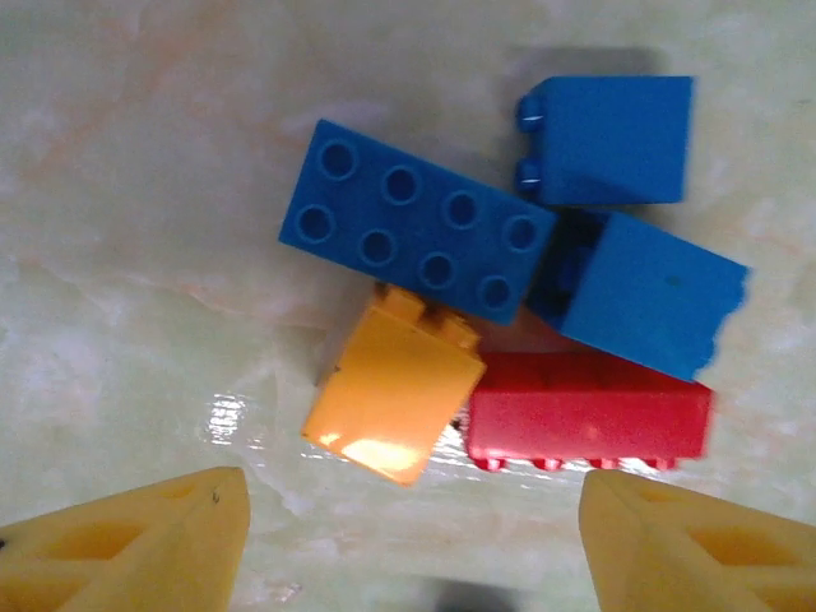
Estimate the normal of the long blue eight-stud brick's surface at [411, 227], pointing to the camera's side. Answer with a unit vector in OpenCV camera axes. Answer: (0.03, 0.18, -0.98)
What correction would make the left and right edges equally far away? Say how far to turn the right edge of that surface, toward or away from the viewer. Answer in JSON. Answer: {"turn": "toward", "degrees": 2}
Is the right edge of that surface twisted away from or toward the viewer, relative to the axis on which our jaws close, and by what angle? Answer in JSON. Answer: {"direction": "away", "degrees": 3}
